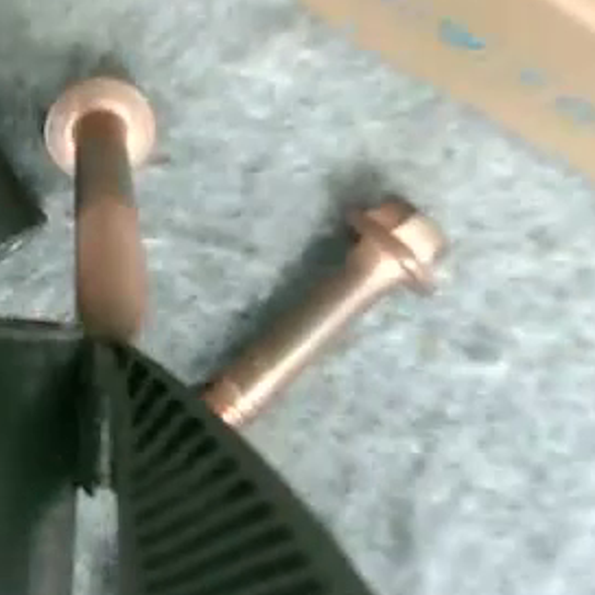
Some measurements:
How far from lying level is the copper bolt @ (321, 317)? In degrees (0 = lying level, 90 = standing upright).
6°

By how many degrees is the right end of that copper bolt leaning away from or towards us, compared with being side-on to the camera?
away from us by 2°

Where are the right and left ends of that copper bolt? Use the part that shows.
(428, 216) and (218, 416)

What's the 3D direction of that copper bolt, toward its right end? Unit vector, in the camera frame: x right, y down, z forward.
x=0.71, y=-0.70, z=0.03

